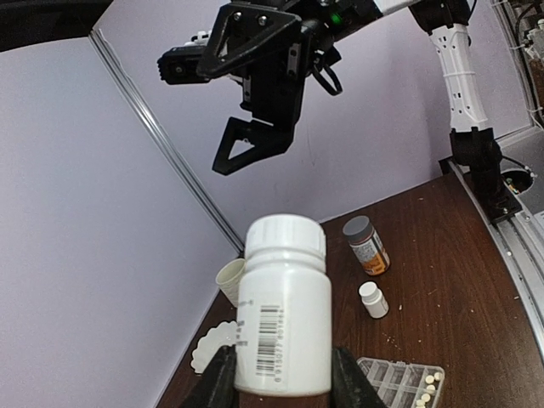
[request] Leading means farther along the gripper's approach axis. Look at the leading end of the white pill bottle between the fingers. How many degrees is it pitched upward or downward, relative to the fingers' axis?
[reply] Upward by 34°.
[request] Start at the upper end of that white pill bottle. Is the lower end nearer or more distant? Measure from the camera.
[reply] Nearer.
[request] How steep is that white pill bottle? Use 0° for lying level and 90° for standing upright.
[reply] 27°.
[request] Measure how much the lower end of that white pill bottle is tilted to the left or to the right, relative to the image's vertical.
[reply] To the left by 2°.
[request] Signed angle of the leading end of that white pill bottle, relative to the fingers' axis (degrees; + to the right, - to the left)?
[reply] 3
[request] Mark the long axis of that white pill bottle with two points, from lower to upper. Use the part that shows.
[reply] column 281, row 396 and column 288, row 214
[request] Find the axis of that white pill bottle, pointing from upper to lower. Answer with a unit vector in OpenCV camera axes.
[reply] (-0.06, 0.83, -0.55)
